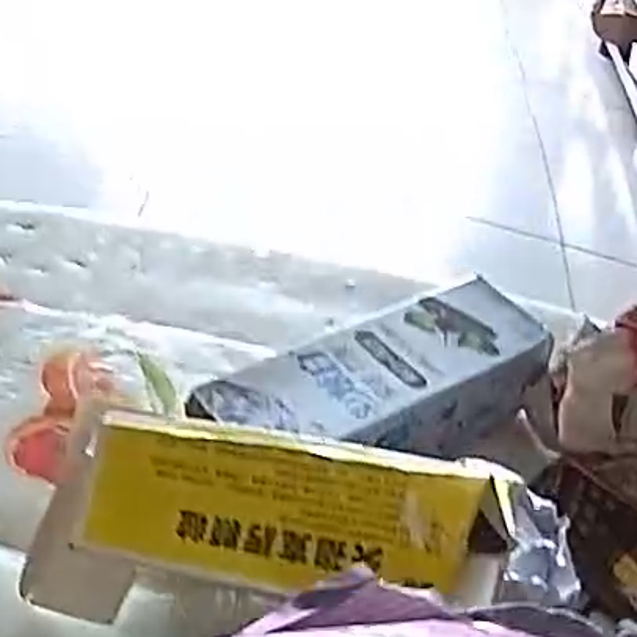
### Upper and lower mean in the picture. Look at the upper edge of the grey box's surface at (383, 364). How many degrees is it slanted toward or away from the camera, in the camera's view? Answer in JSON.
{"direction": "away", "degrees": 51}

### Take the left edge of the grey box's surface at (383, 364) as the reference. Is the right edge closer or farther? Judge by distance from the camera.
farther

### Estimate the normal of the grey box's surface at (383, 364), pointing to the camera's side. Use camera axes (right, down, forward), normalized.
x=0.10, y=-0.80, z=-0.60

